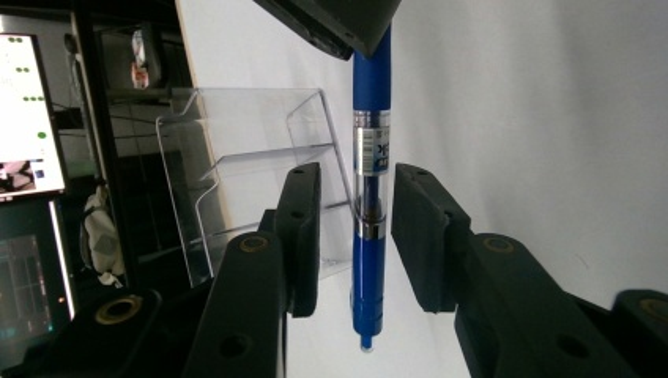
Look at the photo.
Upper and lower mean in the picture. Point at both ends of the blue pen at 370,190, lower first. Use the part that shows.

367,350 and 373,29

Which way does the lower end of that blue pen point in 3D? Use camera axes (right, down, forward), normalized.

x=0.01, y=0.95, z=0.31

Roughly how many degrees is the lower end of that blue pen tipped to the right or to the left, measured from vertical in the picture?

1° left

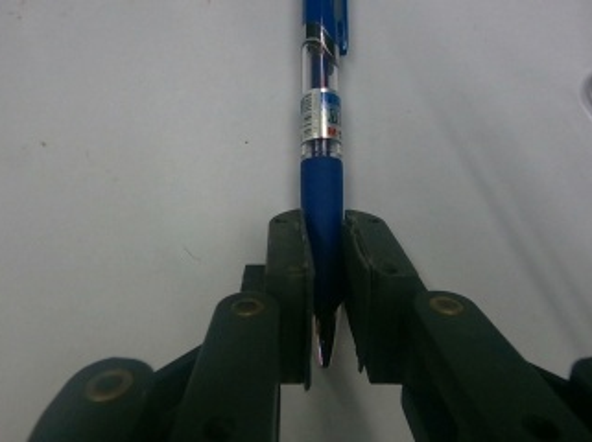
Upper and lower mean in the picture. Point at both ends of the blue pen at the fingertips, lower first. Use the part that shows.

328,365 and 318,0

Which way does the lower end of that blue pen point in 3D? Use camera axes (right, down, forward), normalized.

x=0.02, y=0.99, z=-0.16

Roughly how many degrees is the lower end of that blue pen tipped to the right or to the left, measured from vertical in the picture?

2° right

